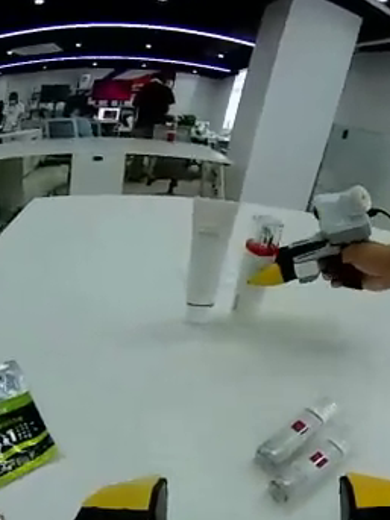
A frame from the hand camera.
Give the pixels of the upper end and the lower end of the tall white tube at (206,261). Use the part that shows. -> (216,199) and (197,323)
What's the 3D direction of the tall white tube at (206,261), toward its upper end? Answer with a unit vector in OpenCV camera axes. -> x=0.12, y=-0.91, z=-0.40
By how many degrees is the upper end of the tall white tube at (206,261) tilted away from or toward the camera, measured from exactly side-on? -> 24° toward
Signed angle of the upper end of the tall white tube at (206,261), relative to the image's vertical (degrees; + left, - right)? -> -9
